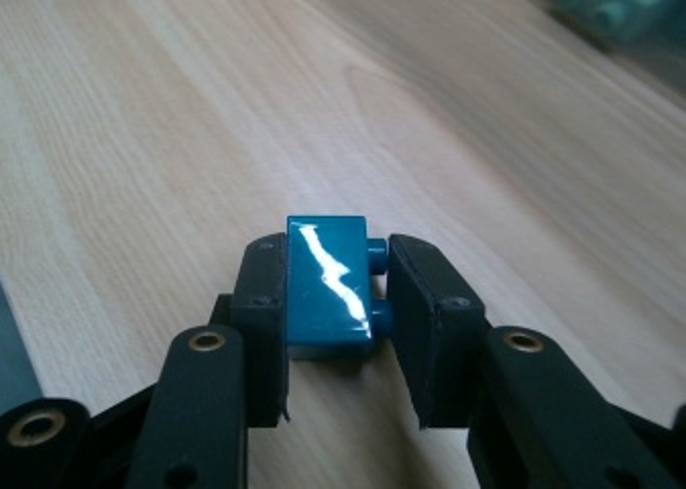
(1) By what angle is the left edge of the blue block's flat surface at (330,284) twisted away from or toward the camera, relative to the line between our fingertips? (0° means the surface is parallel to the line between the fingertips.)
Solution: away from the camera by 1°
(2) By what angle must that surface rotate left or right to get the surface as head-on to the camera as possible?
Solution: turn it left by 3°
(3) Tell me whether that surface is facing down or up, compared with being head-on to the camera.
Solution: up
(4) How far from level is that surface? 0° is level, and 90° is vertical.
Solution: 5°
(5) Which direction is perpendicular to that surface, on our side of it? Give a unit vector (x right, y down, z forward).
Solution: [0.08, -0.47, -0.88]
